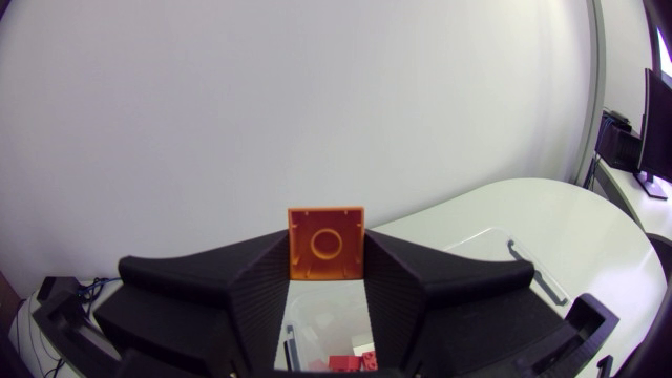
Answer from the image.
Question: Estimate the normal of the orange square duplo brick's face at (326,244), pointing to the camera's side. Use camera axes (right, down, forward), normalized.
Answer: [0.02, -0.03, -1.00]

